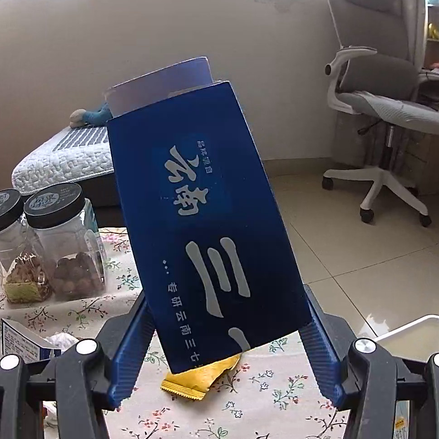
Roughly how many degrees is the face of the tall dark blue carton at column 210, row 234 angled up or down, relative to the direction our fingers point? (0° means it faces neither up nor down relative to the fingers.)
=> up by 22°
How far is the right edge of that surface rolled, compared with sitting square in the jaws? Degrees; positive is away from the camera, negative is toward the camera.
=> -2
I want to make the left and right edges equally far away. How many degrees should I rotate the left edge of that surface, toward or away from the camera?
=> turn it toward the camera by 4°
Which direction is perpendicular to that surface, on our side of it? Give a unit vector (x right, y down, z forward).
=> x=-0.04, y=-0.13, z=-0.99
